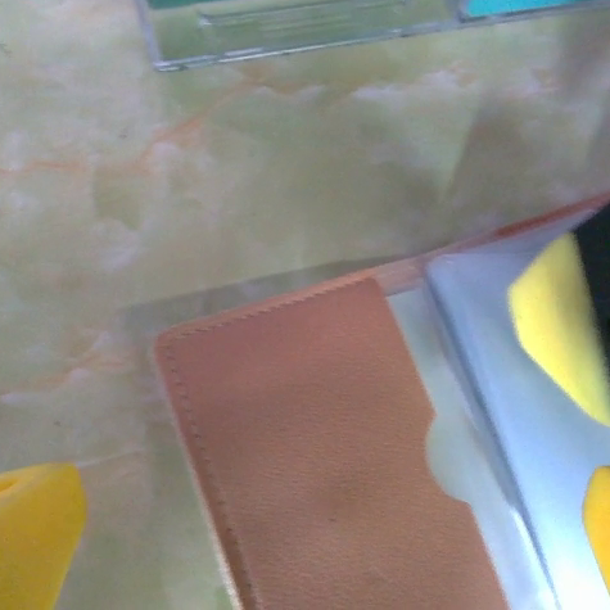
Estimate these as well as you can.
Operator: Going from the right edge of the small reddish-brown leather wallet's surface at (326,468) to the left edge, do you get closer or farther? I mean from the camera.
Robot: closer
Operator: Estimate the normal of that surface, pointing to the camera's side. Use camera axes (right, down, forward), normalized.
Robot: (0.13, -0.24, -0.96)
